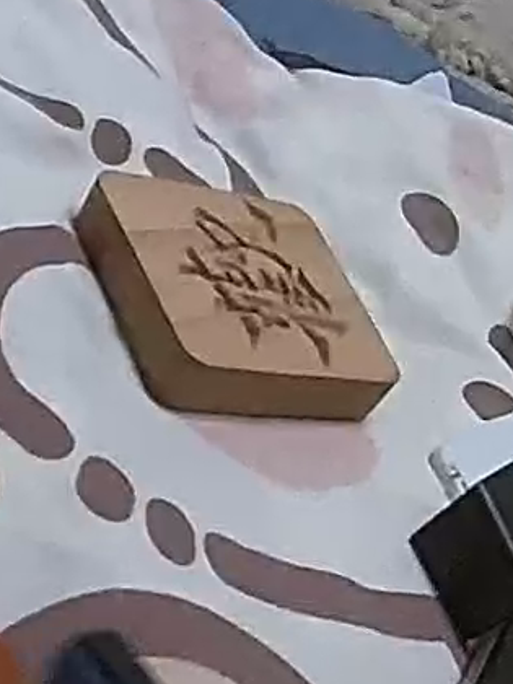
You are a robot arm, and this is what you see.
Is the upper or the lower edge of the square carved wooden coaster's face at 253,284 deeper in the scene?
the upper edge
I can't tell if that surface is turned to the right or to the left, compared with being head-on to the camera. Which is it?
to the right
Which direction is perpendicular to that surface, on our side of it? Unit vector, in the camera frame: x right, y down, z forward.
(0.54, -0.65, -0.53)
